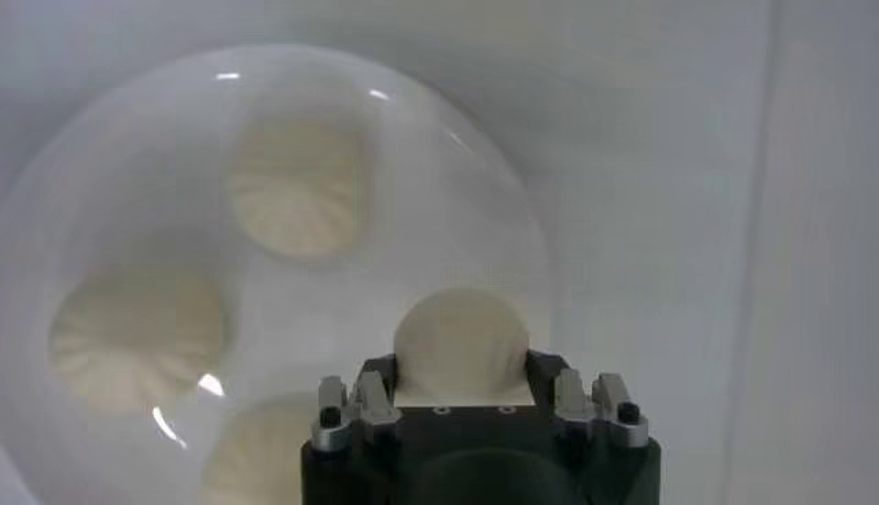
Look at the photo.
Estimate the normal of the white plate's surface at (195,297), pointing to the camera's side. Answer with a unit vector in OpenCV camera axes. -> (0.28, 0.07, -0.96)
